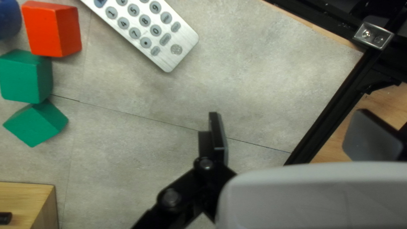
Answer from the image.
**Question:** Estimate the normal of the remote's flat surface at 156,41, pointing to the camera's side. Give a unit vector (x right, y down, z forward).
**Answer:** [0.08, 0.33, -0.94]

